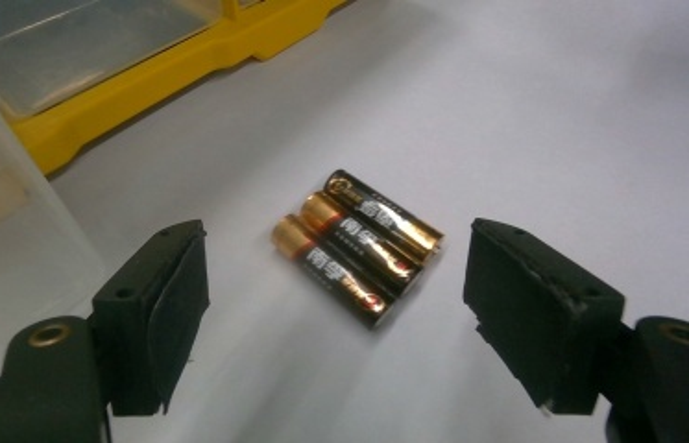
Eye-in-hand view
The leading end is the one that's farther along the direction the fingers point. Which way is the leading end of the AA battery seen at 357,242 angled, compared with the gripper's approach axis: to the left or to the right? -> to the left
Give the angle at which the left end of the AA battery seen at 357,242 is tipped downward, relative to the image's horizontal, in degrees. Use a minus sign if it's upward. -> -39
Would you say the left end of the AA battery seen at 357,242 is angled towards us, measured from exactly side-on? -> no
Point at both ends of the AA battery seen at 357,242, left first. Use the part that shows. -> 306,201 and 410,285
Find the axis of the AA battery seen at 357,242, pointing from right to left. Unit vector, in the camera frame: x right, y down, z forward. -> [-0.74, -0.58, 0.33]
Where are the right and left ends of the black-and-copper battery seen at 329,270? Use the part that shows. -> 385,315 and 276,227
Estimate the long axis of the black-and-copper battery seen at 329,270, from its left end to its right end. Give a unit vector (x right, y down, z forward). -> [0.75, 0.54, -0.37]
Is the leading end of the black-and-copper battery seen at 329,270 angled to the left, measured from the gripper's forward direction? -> yes
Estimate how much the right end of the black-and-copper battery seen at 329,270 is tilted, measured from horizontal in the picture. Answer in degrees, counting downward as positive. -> 39
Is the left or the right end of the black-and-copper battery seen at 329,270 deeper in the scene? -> the left end
